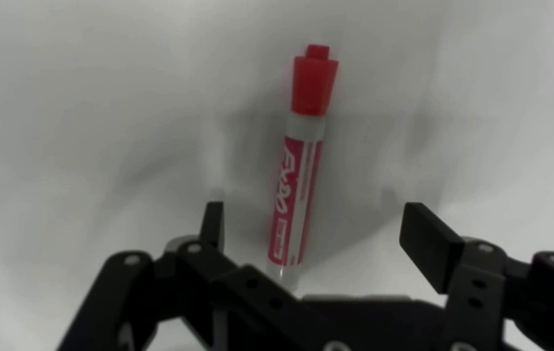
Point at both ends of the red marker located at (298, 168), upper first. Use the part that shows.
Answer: (317, 45) and (280, 287)
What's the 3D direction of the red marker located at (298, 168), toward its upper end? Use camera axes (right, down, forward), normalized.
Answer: [0.12, -0.92, -0.36]
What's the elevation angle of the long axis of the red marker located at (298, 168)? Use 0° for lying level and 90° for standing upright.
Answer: 0 degrees.
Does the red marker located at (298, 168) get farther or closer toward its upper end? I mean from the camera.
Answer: Closer.
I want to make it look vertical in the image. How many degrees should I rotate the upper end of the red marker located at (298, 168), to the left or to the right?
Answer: Turn it 9 degrees to the left.
